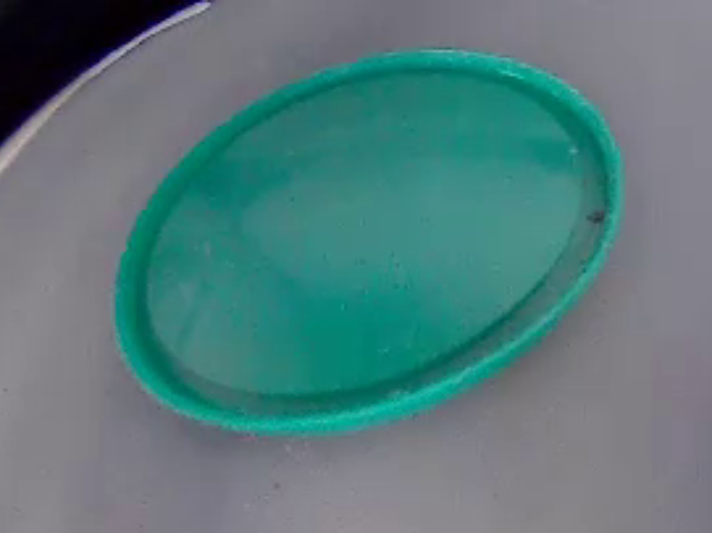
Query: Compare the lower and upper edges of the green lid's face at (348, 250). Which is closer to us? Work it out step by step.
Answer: Normal (right, down, forward): [-0.25, -0.46, -0.86]
Result: the lower edge
